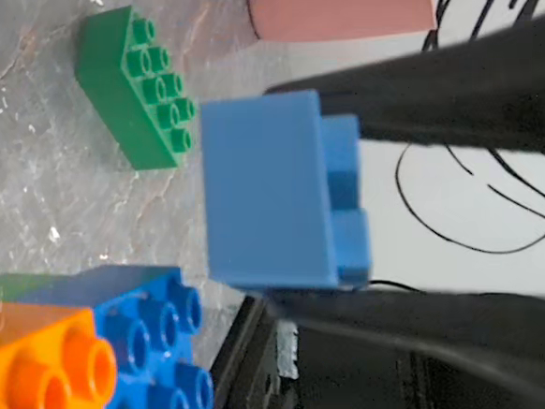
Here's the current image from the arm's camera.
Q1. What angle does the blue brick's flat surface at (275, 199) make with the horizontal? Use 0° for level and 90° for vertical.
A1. 84°

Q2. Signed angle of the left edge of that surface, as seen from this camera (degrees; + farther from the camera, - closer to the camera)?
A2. 6

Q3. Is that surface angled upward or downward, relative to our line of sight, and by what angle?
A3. 9° upward

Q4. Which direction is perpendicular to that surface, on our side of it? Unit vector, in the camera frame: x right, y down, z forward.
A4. x=-0.10, y=-0.15, z=-0.98

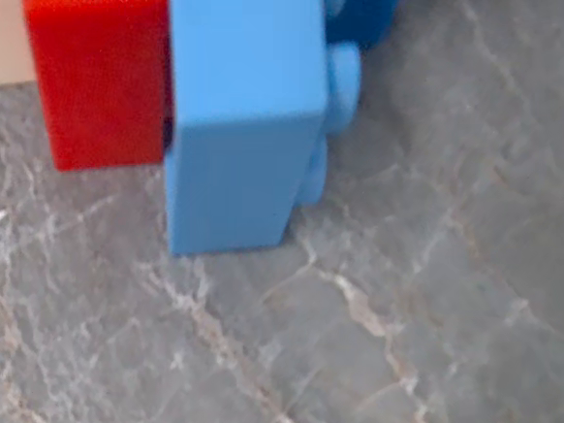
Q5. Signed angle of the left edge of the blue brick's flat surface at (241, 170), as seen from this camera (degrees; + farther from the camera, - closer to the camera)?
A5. -8

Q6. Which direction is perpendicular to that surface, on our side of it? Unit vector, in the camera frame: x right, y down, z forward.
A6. x=0.08, y=0.86, z=-0.50

